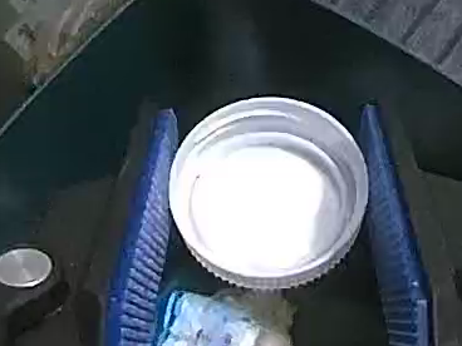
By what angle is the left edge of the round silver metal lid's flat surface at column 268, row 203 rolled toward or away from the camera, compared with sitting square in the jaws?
away by 6 degrees
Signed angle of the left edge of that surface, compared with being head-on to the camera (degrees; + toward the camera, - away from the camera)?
-6
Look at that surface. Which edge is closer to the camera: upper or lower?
lower
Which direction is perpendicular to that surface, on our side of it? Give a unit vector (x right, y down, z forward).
x=-0.14, y=-0.28, z=-0.95
